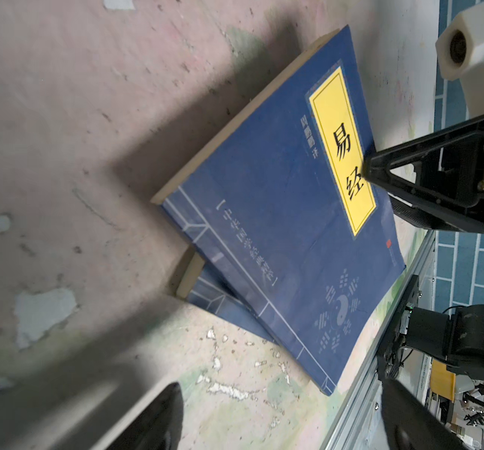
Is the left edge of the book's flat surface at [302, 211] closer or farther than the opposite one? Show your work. Normal (right, down, forward): [0.59, 0.10, -0.80]
Result: closer
